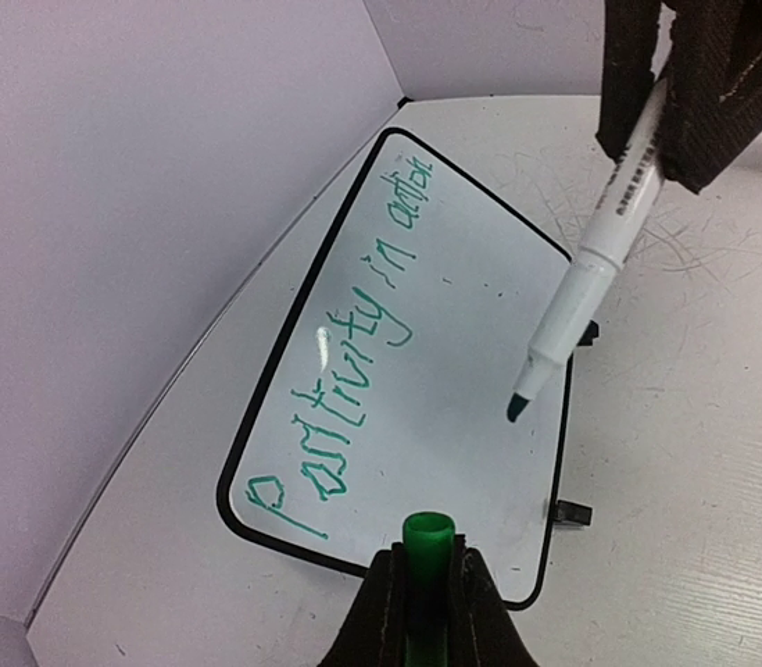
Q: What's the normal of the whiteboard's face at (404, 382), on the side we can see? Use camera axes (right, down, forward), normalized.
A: [0.52, -0.31, -0.80]
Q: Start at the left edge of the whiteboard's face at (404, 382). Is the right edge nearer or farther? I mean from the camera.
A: farther
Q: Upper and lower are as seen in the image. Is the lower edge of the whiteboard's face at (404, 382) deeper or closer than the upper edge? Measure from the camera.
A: closer
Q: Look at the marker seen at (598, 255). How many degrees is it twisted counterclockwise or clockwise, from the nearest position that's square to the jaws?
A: clockwise by 27 degrees
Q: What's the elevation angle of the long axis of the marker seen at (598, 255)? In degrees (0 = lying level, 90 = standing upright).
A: 29 degrees
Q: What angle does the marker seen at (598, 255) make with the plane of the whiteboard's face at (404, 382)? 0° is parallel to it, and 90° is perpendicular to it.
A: 41 degrees
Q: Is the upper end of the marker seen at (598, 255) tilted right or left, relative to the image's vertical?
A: right
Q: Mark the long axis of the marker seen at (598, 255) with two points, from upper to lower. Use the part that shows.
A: (673, 83) and (512, 421)
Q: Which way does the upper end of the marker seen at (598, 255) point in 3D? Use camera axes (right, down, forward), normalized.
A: [0.41, -0.88, -0.22]
